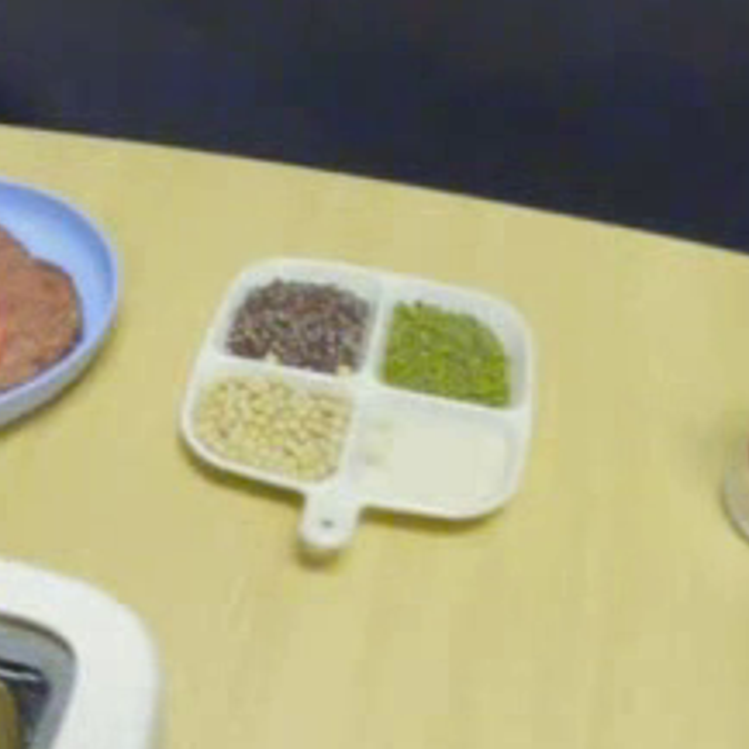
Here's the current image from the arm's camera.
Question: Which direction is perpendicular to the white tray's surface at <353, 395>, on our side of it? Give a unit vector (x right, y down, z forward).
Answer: x=0.16, y=-0.69, z=-0.70

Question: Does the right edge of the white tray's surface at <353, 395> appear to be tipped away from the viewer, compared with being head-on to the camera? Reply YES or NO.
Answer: YES

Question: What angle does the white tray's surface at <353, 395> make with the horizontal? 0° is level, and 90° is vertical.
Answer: 2 degrees.

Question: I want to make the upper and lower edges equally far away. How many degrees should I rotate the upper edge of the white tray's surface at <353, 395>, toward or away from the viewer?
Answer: Turn it 43 degrees toward the viewer.

